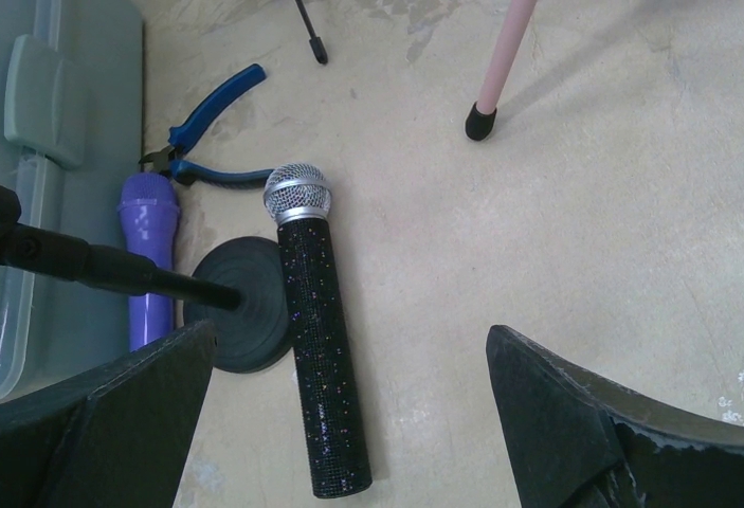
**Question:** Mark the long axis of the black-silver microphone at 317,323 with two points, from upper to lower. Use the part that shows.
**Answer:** 291,163 and 345,496

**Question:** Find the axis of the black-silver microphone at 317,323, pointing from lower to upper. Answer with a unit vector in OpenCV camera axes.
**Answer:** (-0.19, -0.95, 0.26)

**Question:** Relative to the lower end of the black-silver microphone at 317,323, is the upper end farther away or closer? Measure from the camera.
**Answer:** Farther away

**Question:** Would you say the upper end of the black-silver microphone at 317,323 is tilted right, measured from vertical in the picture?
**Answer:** No

